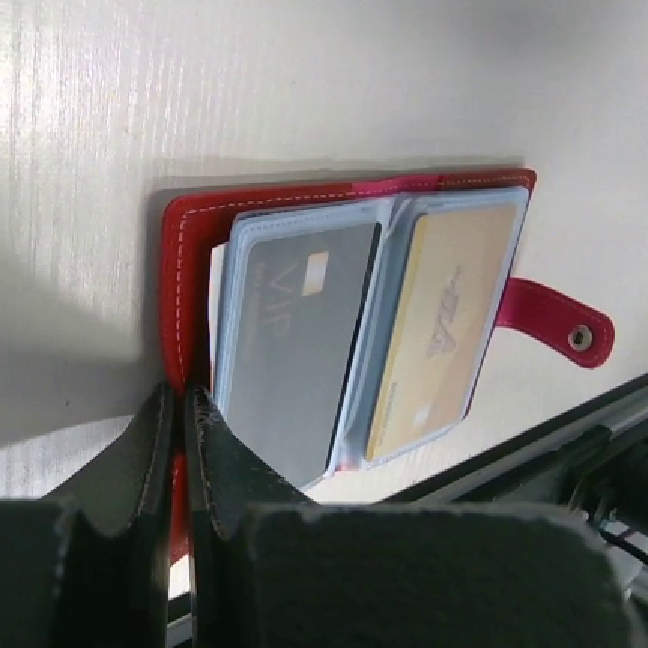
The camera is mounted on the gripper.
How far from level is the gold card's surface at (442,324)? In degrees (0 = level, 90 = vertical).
3 deg.
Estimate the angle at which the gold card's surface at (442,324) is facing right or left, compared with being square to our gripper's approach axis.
39 deg right.
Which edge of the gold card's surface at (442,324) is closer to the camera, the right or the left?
Left.
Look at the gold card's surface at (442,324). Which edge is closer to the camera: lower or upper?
Upper.
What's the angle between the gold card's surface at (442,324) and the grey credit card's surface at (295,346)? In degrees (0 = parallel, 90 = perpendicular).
1 deg.
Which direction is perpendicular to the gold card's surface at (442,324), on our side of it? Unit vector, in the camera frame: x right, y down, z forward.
(0.74, 0.37, -0.56)
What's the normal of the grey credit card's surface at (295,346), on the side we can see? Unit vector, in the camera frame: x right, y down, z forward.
(0.73, 0.37, -0.57)
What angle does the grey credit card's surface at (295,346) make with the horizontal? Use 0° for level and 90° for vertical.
2 deg.
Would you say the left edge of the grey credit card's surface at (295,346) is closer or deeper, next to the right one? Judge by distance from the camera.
Closer.
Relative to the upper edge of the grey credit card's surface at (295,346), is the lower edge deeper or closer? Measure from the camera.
Deeper.
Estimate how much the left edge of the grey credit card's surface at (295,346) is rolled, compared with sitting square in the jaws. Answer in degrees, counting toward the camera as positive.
36
